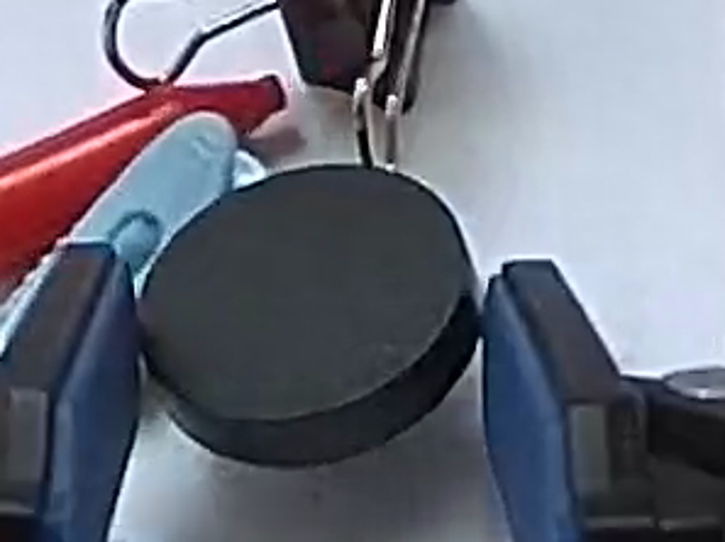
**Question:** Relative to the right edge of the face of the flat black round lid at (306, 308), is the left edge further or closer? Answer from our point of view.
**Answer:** further

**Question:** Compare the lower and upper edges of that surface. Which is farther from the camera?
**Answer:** upper

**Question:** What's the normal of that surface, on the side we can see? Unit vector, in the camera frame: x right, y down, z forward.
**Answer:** x=-0.17, y=-0.60, z=-0.78

